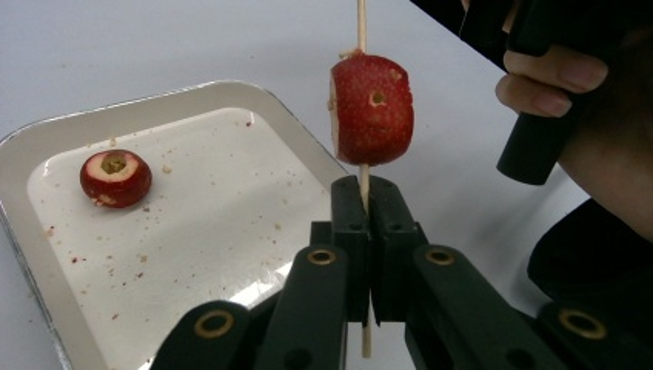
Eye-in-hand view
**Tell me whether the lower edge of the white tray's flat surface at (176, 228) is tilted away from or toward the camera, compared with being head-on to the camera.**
Toward

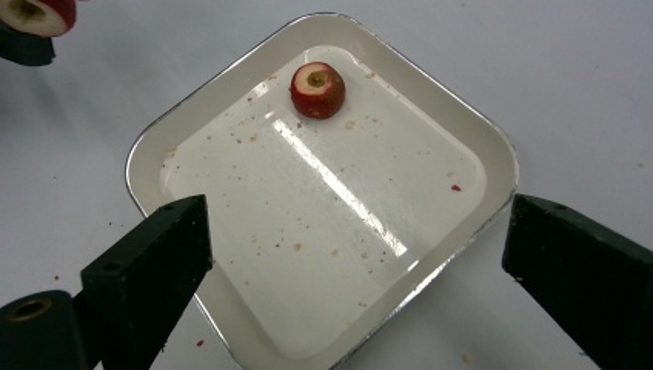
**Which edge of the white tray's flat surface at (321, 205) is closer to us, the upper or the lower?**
Lower

